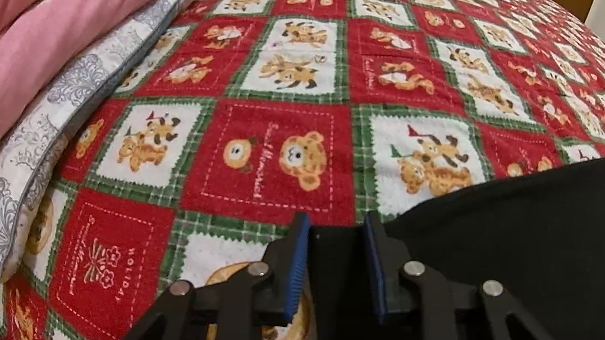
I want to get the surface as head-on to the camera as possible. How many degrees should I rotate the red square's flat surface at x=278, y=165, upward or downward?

turn it down by 36°

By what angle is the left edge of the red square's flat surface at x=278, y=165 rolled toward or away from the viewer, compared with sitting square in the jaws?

toward by 3°

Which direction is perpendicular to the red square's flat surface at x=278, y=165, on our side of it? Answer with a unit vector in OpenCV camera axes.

x=-0.03, y=-0.57, z=-0.82

